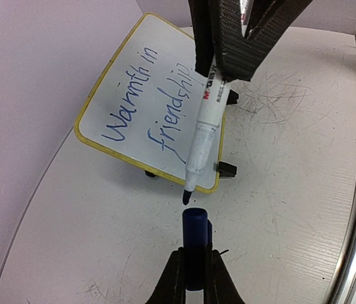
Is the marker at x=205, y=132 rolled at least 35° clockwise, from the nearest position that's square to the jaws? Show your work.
Ends: upper x=225, y=61; lower x=184, y=204
Axis, lower to upper (right, down, forward): (0.25, -0.95, -0.21)
Fingers: (0.08, -0.45, 0.89)
Result: no
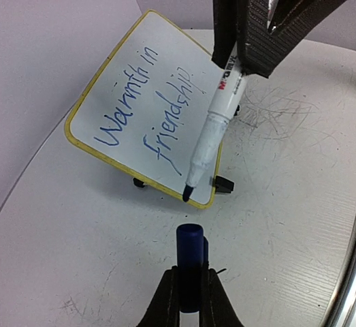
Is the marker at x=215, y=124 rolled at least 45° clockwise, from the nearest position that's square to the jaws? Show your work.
Ends: upper x=246, y=47; lower x=183, y=200
Axis, lower to upper (right, down, forward): (0.36, -0.91, -0.21)
Fingers: (0.06, -0.45, 0.89)
Result: no
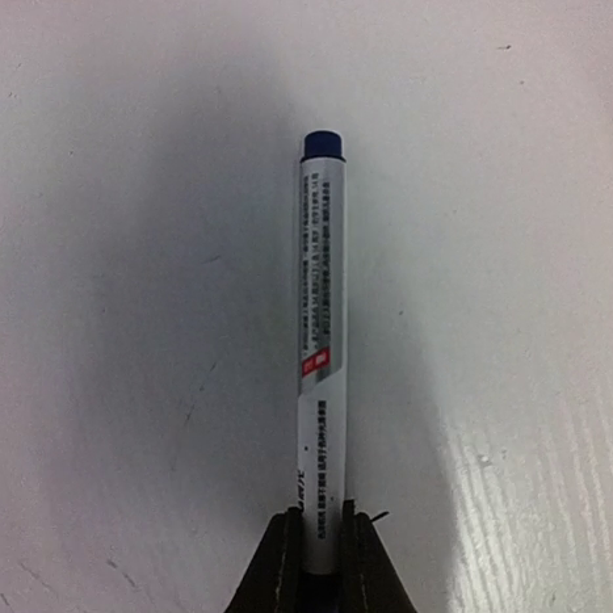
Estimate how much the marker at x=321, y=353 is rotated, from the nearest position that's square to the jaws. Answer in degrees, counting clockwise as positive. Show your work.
Ends: upper x=321, y=131; lower x=322, y=574
Axis, lower to upper (right, down, forward): (0.00, -1.00, 0.07)
Fingers: (0.04, -0.44, 0.90)
Result: 0
